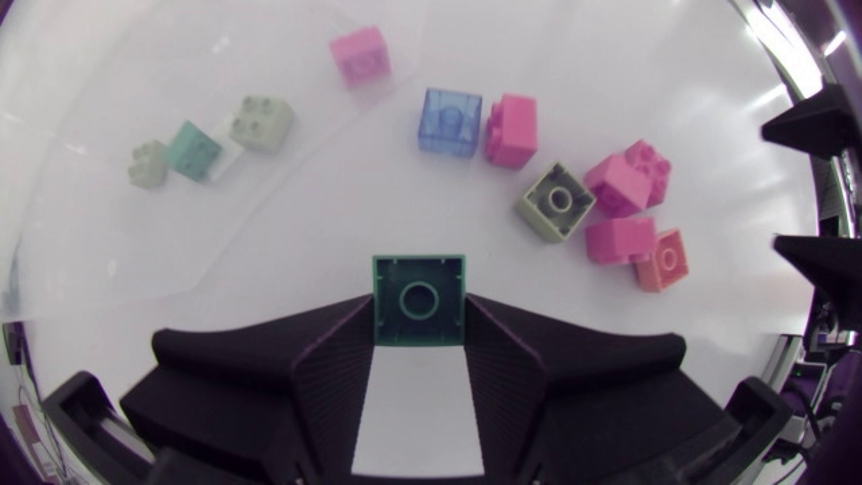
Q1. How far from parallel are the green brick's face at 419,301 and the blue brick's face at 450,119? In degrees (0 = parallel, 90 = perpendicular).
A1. 1 deg.

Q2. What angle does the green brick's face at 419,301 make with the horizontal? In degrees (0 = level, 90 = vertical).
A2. 2 deg.

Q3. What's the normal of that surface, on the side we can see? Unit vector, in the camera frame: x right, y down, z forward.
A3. [0.01, -0.07, -1.00]

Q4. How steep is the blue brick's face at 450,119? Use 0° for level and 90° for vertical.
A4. 3 deg.

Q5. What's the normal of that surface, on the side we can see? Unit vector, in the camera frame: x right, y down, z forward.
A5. [0.04, -0.07, -1.00]

